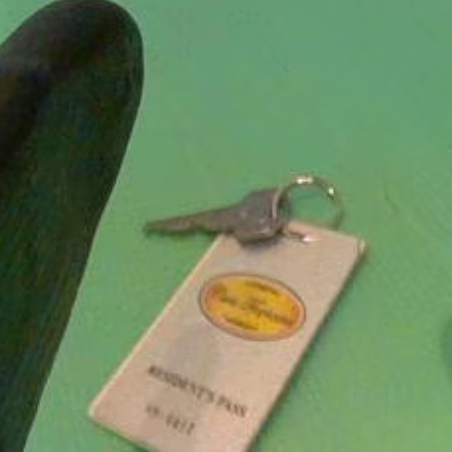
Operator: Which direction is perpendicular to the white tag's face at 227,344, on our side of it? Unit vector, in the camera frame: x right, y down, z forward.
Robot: [-0.30, -0.63, -0.72]
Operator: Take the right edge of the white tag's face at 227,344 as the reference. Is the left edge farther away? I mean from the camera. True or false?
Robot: true
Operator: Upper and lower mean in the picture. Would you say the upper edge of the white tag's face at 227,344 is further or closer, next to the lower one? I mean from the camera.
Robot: further
